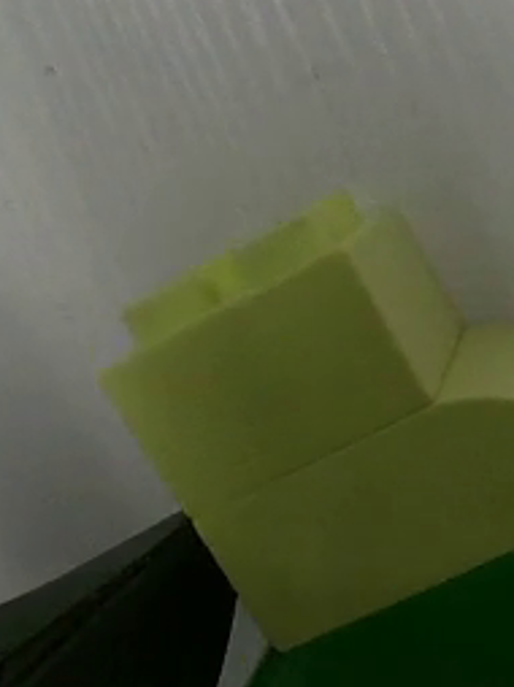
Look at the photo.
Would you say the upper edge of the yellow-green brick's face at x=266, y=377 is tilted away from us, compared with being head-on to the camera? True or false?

False.

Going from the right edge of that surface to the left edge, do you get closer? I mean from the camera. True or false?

False.

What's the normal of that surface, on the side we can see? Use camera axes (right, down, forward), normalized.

x=-0.22, y=0.28, z=-0.93

